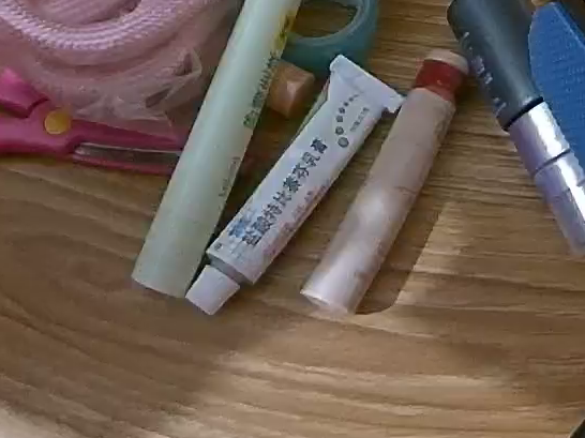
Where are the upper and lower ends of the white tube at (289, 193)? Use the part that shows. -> (374, 74) and (197, 306)
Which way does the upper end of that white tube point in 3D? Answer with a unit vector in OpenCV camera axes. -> x=0.55, y=-0.79, z=0.26
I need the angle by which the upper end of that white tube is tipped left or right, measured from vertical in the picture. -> 37° right.
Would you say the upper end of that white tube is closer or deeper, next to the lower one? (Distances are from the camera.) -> Deeper.
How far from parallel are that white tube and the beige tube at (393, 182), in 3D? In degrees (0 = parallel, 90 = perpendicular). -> 7°.
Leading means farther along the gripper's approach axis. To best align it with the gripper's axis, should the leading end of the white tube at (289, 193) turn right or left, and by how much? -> Turn it 38° left.
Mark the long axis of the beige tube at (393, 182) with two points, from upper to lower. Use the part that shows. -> (450, 50) and (327, 310)
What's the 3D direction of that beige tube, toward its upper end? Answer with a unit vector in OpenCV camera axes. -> x=0.45, y=-0.86, z=0.24
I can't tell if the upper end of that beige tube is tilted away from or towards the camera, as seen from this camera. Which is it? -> Away from the camera.
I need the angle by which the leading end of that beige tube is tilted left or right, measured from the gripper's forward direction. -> 32° right.
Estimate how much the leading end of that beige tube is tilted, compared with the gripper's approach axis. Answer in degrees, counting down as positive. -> -27
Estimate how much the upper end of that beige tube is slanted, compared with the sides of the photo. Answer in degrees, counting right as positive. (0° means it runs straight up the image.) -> 25
